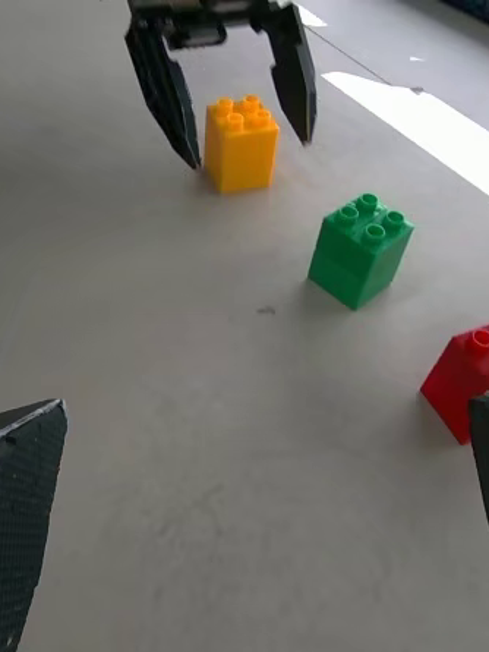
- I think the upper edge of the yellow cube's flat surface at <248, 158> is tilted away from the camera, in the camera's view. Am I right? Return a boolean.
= false
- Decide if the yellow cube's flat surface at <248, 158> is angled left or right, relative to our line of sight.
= right
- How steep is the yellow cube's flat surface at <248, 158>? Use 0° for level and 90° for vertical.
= 86 deg
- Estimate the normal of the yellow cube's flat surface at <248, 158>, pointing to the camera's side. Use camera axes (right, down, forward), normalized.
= x=0.33, y=0.68, z=-0.65
